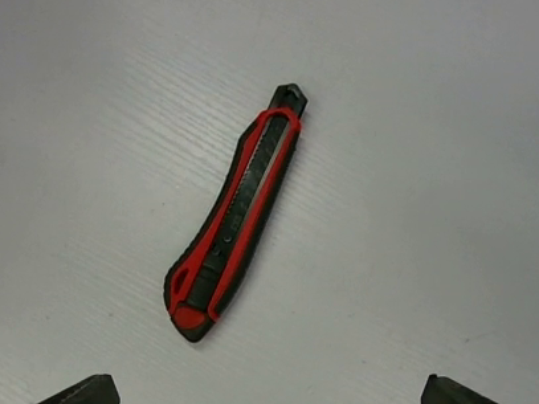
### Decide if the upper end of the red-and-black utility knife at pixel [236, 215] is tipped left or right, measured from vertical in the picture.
right

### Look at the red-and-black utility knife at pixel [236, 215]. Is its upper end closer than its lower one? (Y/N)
N

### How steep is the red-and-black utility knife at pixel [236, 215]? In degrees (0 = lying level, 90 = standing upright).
1°

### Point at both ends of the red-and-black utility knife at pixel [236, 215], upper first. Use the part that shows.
[296, 85] and [181, 337]

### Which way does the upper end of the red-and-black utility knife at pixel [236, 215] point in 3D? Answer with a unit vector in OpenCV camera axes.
(0.41, -0.89, 0.22)

